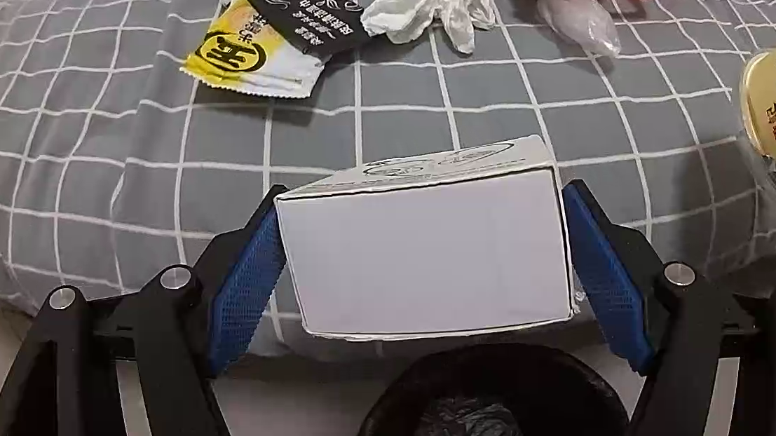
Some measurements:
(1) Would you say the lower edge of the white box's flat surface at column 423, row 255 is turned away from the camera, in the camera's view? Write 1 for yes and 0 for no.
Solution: 1
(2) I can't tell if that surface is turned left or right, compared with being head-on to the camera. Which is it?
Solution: Left
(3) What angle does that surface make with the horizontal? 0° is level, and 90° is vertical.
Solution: 32 degrees
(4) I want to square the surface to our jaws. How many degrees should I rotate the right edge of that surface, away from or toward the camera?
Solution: Turn it away from the camera by 9 degrees
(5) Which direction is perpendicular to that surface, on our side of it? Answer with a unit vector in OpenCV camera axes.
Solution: (-0.22, 0.11, -0.97)
